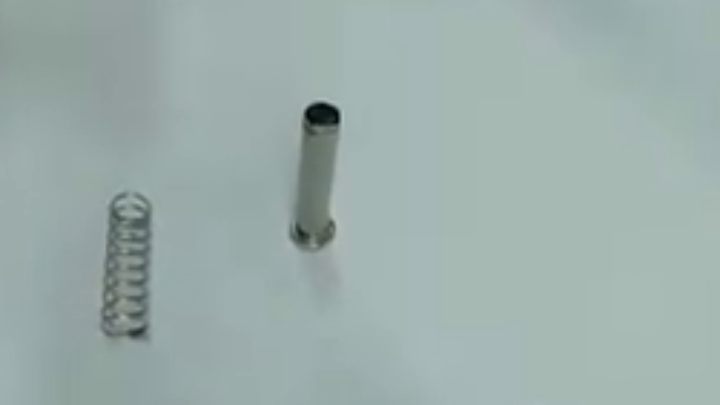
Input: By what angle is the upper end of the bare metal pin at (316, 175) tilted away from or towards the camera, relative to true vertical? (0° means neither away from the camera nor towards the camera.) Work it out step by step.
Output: Ends: upper (323, 102); lower (310, 249)
Axis, lower to upper (right, down, forward): [0.11, -0.69, -0.71]
Up: [0.14, -0.67, -0.73]
Result: 1° away.
